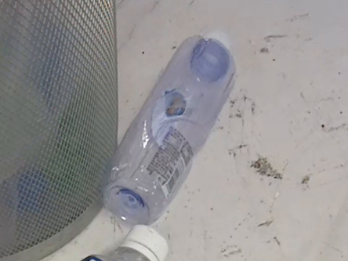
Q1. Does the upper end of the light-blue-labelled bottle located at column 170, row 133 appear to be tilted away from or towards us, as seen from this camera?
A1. away

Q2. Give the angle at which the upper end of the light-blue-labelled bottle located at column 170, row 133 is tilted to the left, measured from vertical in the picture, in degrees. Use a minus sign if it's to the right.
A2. -29

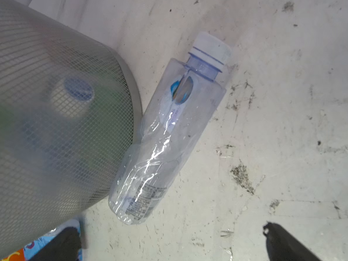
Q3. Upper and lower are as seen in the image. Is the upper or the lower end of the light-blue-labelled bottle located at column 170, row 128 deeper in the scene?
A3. lower

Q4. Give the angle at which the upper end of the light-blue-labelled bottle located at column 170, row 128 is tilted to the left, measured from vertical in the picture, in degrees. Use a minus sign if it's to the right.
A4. -28

